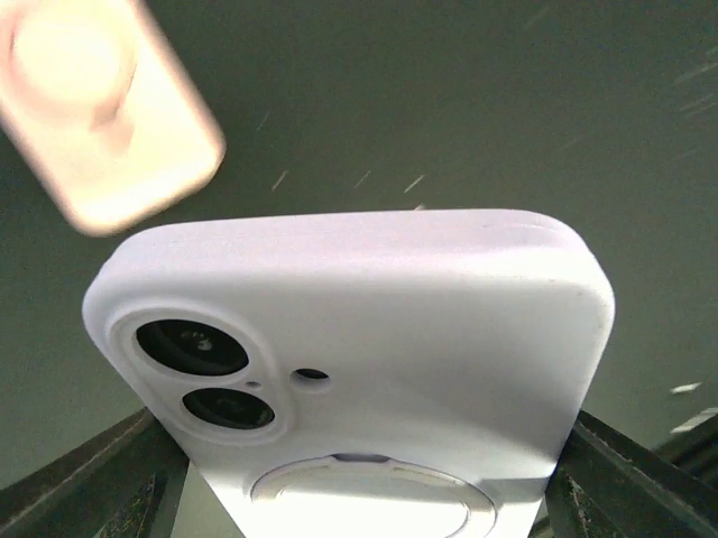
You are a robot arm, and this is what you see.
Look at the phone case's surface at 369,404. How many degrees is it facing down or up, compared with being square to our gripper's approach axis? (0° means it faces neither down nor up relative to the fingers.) 12 degrees down
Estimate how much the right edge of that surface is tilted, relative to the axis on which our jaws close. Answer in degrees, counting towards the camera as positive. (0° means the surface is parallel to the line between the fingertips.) 2
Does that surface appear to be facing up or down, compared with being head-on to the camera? Down
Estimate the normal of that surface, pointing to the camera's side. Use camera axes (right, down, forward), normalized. [-0.06, 0.60, -0.80]
